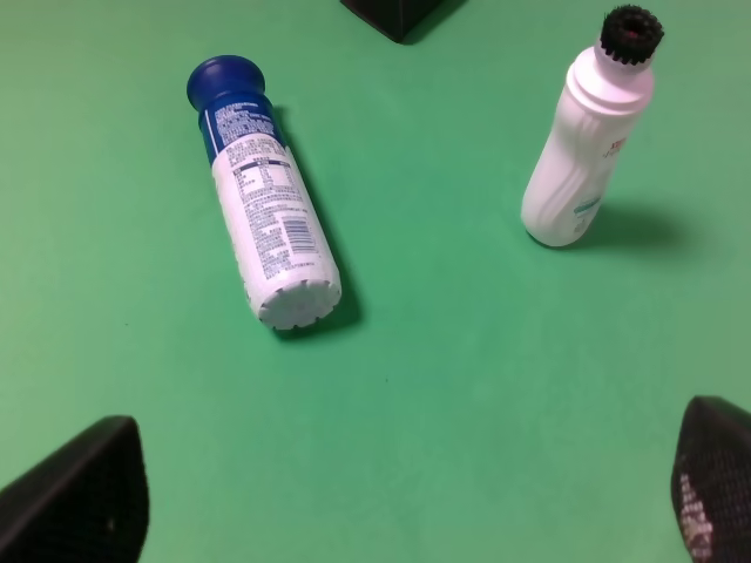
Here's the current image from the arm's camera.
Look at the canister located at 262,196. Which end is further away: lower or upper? Upper
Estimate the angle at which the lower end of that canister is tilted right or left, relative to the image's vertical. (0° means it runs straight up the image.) Right by 19°
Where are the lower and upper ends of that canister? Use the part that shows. 306,325 and 214,57
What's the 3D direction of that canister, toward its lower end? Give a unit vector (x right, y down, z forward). x=0.33, y=0.82, z=-0.47
